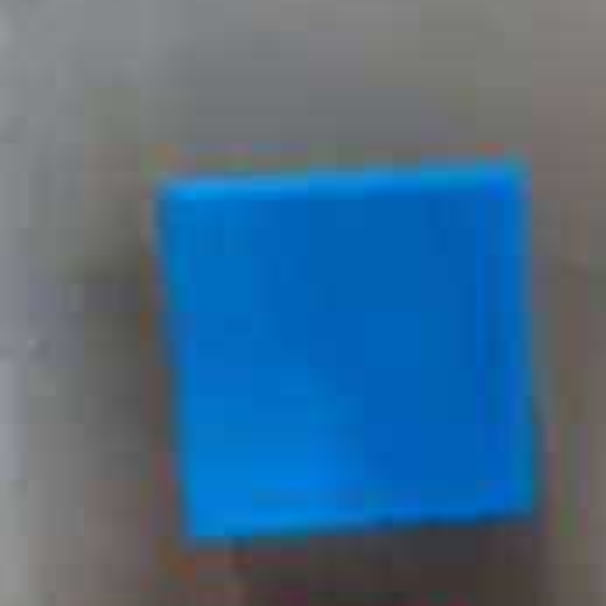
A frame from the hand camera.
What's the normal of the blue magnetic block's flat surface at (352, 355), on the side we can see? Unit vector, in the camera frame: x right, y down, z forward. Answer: (0.02, 0.07, -1.00)
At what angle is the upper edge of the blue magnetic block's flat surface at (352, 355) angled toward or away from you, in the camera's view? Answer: toward by 6°
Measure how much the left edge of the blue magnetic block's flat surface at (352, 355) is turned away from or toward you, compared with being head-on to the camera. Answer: toward by 3°
